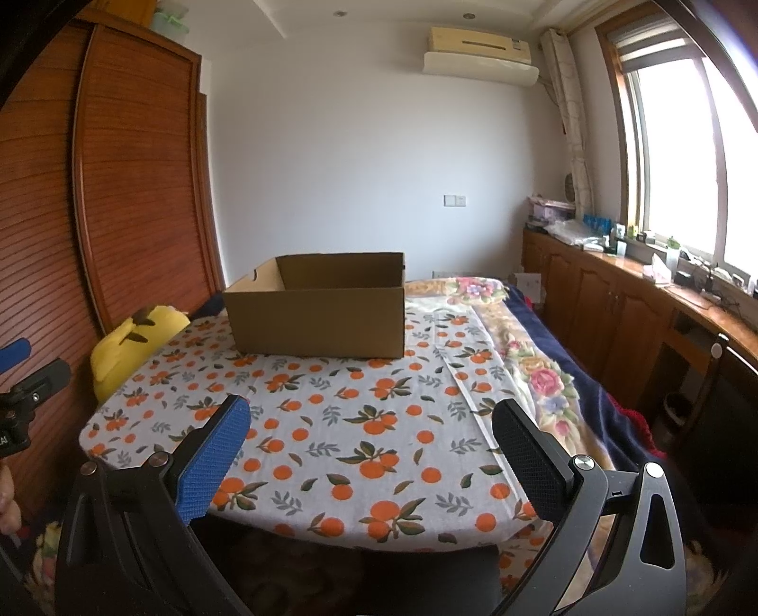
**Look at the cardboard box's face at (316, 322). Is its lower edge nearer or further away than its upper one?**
further away

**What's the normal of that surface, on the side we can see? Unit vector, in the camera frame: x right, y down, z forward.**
(-0.07, 0.44, -0.90)

